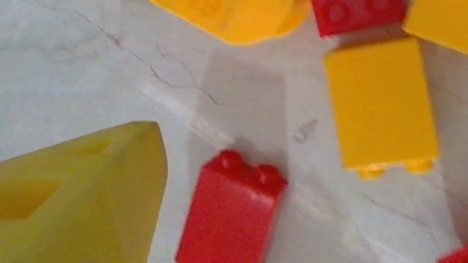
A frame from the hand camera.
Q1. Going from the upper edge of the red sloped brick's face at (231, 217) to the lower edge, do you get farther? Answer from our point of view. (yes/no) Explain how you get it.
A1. Normal (right, down, forward): [-0.37, 0.25, -0.89]
Result: yes

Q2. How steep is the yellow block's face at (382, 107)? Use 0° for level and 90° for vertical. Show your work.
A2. Normal (right, down, forward): [-0.37, 0.24, -0.90]
Up: [-0.37, 0.24, -0.90]
Result: 0°

